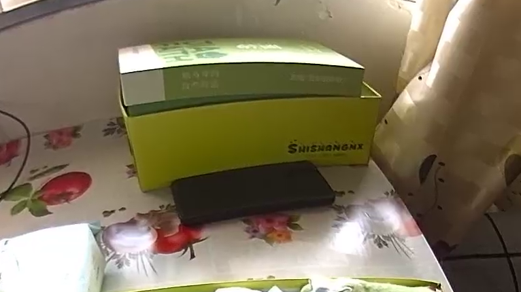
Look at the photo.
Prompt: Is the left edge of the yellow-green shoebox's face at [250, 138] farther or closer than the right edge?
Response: Closer.

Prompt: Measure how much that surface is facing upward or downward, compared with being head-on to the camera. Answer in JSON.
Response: {"direction": "down", "degrees": 30}

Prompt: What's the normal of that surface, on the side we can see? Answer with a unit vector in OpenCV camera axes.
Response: x=0.29, y=0.49, z=-0.82

